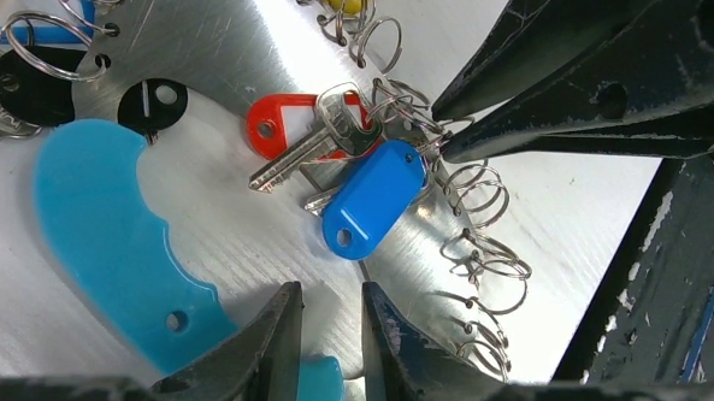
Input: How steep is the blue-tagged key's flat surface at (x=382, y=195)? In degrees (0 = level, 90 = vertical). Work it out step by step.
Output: Normal (right, down, forward): x=0.46, y=-0.12, z=-0.88
Up: x=0.48, y=-0.19, z=-0.85
Result: 5 deg
